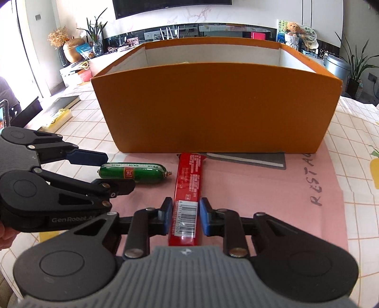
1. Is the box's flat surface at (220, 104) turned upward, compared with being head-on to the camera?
no
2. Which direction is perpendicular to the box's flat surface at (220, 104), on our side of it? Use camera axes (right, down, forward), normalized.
(-0.07, 0.71, -0.70)
